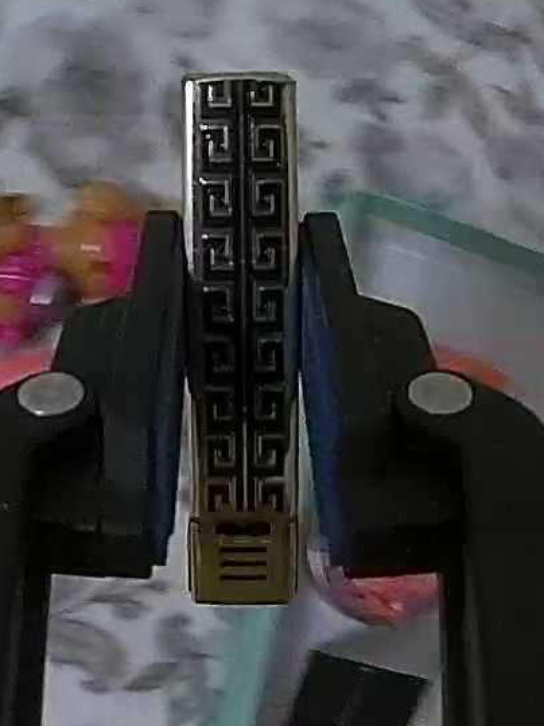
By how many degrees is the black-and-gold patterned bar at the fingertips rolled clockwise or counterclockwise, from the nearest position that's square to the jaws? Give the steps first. Ends: upper column 237, row 73; lower column 244, row 606
Axis, lower to upper (right, down, forward): (-0.01, -0.98, -0.19)
Fingers: (-0.06, -0.62, 0.78)
Result: Counterclockwise by 1°
